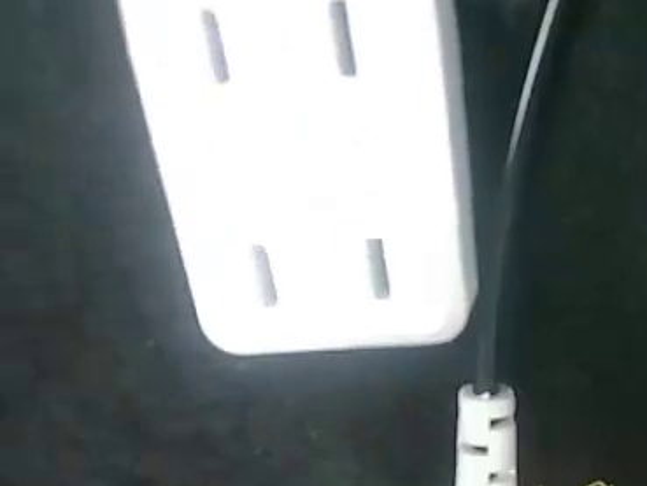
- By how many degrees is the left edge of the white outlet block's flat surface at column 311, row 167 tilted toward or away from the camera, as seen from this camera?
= 11 degrees away
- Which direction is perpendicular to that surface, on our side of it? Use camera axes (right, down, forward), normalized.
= x=-0.18, y=0.11, z=-0.98
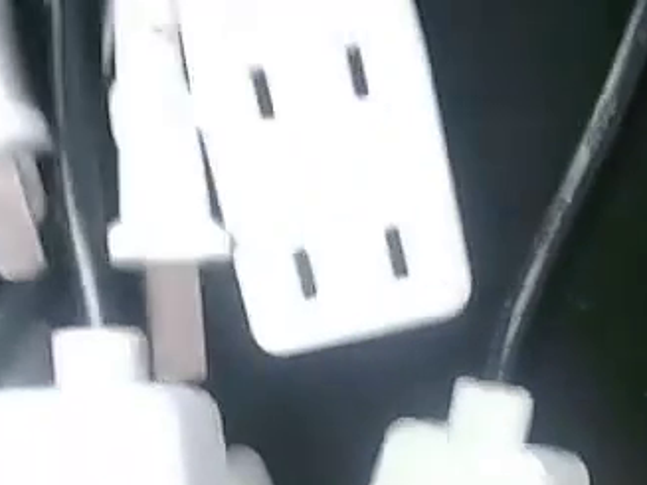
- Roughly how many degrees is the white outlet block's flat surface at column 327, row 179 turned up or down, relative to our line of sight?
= 8 degrees up
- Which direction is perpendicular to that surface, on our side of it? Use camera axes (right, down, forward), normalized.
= x=-0.14, y=-0.08, z=-0.99
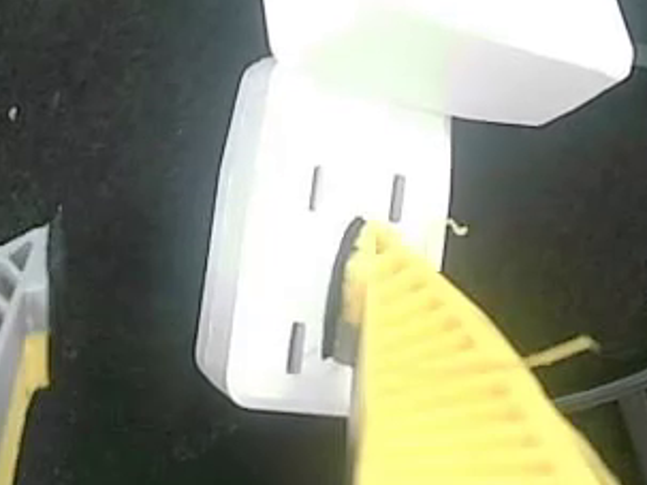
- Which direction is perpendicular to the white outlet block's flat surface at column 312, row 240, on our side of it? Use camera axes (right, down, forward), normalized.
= x=0.32, y=0.12, z=-0.94
